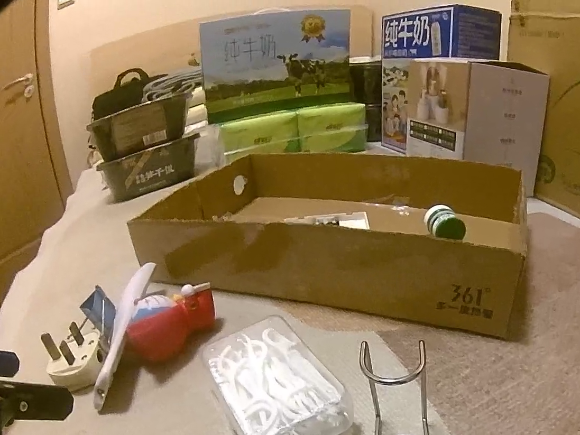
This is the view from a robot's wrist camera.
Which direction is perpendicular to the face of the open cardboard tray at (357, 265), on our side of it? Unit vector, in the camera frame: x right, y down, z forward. [-0.47, 0.39, -0.79]
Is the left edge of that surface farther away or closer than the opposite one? Farther away
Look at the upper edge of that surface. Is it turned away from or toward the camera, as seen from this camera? Toward
